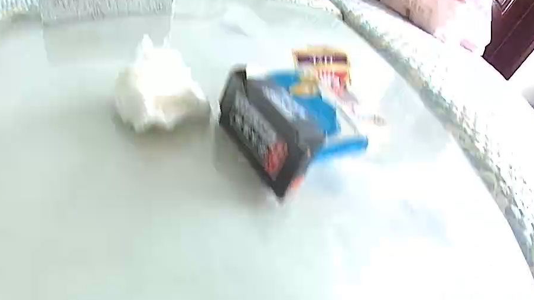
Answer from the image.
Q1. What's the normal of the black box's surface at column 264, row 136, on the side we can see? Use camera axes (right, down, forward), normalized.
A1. x=-0.82, y=0.07, z=-0.57

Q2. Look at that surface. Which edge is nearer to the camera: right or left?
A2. the right edge

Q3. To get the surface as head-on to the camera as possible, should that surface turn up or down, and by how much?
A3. turn it 5 degrees up

